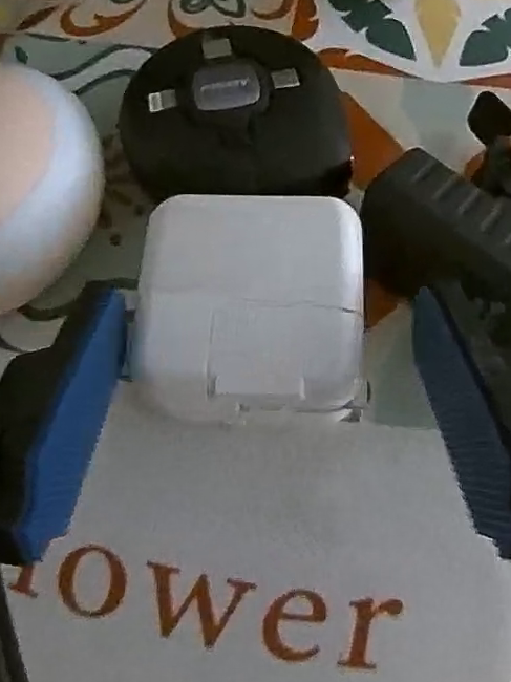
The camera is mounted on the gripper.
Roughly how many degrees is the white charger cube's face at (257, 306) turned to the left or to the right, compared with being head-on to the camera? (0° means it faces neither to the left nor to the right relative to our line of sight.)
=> 3° left.
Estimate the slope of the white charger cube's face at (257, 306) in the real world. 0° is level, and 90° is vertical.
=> 3°.
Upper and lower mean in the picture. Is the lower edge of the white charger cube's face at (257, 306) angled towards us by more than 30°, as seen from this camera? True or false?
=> False.
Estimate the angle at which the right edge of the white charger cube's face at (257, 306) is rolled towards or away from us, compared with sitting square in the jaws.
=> 2° towards.
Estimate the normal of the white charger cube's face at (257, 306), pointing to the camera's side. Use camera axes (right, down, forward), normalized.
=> [-0.05, -0.28, -0.96]
